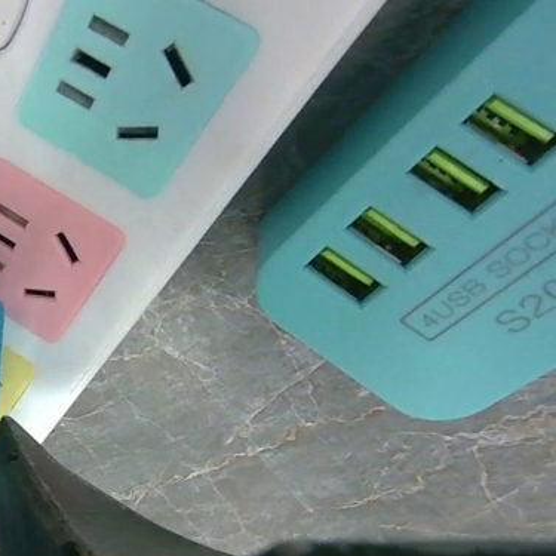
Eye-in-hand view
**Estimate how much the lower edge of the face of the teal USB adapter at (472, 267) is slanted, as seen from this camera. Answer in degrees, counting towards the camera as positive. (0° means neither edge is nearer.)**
-23

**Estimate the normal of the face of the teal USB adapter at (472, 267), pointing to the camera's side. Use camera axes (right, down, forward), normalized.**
x=-0.03, y=0.39, z=-0.92

